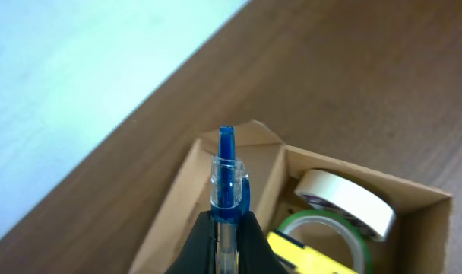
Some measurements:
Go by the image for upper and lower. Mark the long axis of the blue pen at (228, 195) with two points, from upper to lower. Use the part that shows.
(228, 126) and (229, 273)
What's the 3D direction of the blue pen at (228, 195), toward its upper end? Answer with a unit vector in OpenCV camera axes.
x=-0.01, y=-1.00, z=-0.02
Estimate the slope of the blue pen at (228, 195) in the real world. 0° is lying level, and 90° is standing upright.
26°.
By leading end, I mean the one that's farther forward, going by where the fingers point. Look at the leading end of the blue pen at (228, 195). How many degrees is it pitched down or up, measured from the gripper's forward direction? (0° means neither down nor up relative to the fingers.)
65° up.
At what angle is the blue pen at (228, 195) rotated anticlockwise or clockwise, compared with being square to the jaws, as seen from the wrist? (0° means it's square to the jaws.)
1° anticlockwise.
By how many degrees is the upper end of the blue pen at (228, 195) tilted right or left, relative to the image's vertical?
0°.
